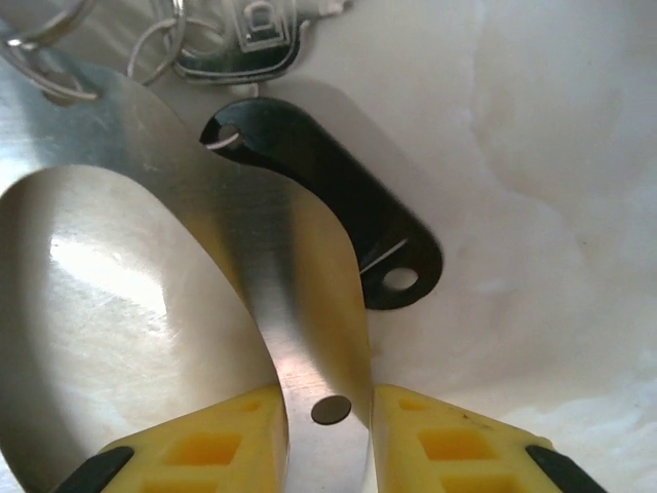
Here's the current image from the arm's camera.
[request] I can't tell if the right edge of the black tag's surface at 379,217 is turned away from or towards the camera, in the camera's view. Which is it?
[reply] away from the camera
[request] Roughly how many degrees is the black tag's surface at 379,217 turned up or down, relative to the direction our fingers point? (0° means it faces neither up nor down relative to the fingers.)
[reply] 1° down
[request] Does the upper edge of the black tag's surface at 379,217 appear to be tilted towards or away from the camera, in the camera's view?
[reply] towards the camera
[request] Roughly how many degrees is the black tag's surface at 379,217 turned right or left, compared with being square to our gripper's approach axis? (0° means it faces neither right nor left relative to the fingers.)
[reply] 10° right
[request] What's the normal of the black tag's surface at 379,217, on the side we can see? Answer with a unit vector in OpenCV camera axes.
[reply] [0.18, 0.44, -0.88]
